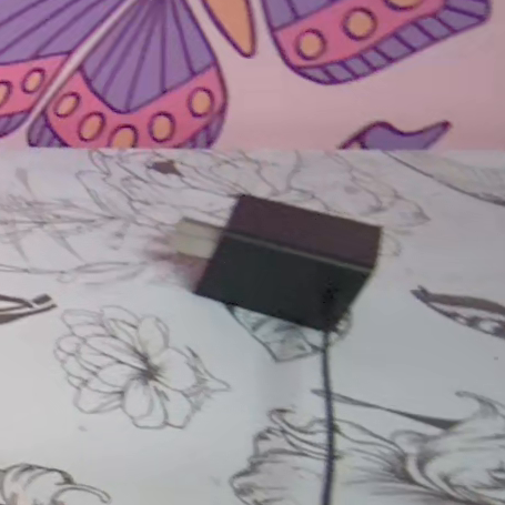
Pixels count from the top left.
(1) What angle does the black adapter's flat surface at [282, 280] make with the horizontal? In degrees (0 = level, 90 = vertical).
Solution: 90°
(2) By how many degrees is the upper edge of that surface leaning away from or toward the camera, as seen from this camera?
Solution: 27° toward
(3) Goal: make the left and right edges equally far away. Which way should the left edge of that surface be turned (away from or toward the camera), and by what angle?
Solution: turn it 5° toward the camera
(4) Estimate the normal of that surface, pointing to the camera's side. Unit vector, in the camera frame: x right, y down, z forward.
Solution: [-0.10, 0.42, -0.90]
